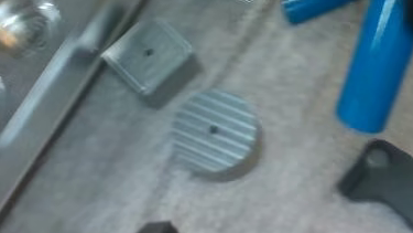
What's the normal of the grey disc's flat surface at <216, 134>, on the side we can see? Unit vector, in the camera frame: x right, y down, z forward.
x=-0.23, y=-0.26, z=-0.94
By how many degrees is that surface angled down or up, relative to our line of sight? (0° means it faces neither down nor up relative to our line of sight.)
up by 14°
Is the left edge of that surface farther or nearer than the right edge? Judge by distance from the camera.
farther
